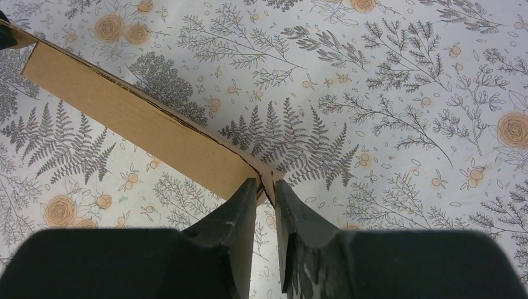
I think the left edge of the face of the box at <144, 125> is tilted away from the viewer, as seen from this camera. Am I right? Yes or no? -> yes
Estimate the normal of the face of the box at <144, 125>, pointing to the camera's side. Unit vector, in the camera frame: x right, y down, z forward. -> x=-0.21, y=0.06, z=-0.98
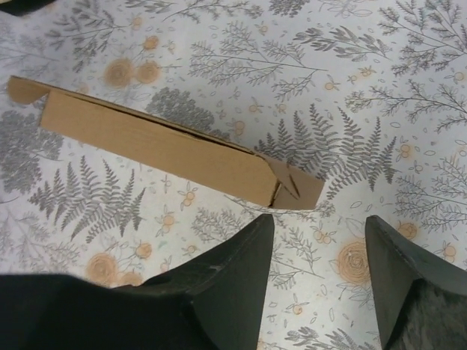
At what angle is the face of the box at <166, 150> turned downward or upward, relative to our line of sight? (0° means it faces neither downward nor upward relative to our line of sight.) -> down by 1°
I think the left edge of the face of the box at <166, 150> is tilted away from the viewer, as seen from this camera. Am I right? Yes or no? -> yes
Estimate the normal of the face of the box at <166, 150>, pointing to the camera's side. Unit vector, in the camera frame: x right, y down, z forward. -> x=-0.48, y=0.07, z=-0.88
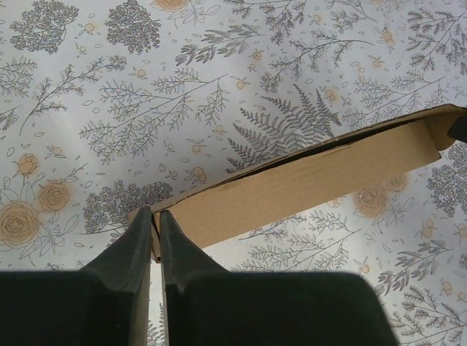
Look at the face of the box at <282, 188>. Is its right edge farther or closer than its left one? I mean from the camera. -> farther
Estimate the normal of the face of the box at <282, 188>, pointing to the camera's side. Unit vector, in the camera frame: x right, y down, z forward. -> x=0.41, y=0.05, z=-0.91
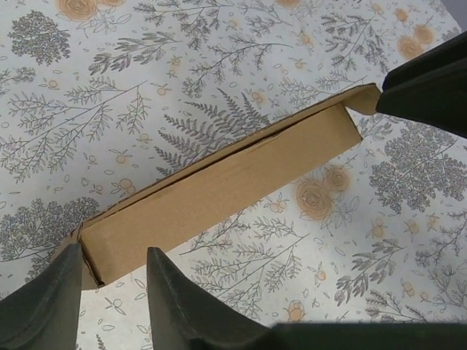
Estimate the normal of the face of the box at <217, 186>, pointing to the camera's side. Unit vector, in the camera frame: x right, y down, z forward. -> x=0.58, y=-0.13, z=-0.80
